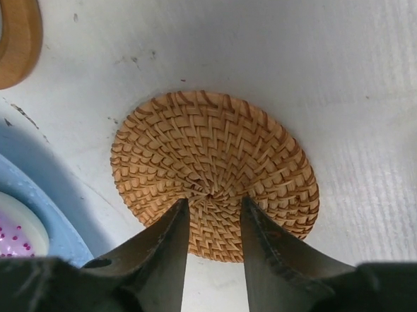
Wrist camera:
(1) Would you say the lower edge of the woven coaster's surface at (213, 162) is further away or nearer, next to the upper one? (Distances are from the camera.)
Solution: further away
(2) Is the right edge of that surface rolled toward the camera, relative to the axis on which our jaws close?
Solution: yes
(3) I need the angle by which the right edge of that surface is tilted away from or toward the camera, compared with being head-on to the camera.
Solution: toward the camera by 18 deg
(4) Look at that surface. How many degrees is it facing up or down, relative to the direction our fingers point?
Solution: up by 22 deg
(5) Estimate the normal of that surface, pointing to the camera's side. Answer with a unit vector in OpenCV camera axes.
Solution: [-0.29, 0.43, -0.86]
